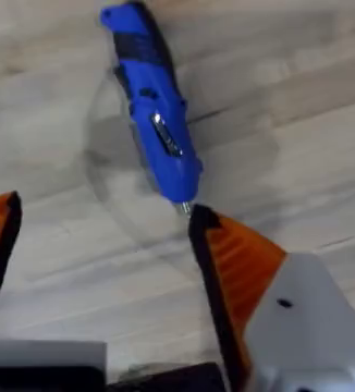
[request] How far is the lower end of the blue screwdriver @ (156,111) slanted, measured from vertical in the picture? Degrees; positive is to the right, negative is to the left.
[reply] 16
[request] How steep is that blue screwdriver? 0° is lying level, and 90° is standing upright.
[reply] 3 degrees
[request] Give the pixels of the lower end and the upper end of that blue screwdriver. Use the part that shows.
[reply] (185,213) and (125,0)
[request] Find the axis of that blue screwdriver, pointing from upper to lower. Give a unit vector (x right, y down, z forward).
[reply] [0.26, 0.95, 0.17]
